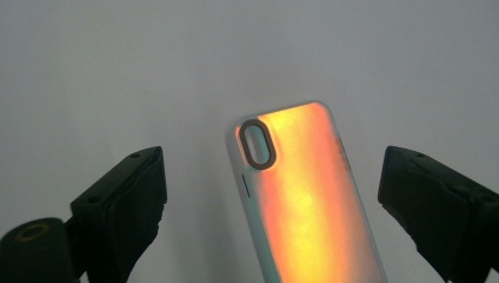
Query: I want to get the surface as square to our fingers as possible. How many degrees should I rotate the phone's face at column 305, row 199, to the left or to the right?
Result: Turn it to the left by 15°.
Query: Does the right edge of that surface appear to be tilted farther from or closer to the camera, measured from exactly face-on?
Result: Farther from the camera.
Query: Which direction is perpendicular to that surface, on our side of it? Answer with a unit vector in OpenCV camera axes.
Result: [0.24, -0.17, -0.96]
